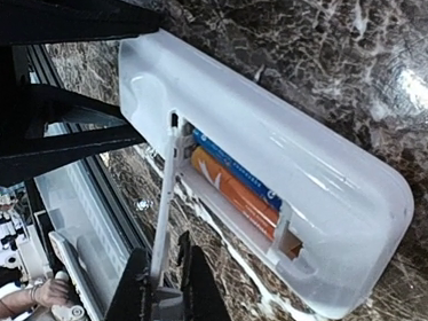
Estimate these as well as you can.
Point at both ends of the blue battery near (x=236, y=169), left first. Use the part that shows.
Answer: (x=192, y=132) and (x=281, y=207)
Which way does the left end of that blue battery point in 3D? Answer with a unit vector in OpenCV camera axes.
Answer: x=-0.60, y=-0.53, z=0.60
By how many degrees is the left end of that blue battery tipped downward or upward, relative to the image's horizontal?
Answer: 40° up
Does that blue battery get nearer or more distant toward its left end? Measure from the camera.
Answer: more distant
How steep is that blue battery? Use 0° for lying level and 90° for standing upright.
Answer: 0°
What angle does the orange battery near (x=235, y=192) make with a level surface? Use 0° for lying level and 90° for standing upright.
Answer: 0°
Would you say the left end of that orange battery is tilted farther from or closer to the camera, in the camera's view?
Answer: farther
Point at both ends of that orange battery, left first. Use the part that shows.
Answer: (x=192, y=152) and (x=279, y=231)
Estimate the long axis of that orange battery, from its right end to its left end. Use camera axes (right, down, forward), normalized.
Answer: x=-0.60, y=-0.53, z=0.60
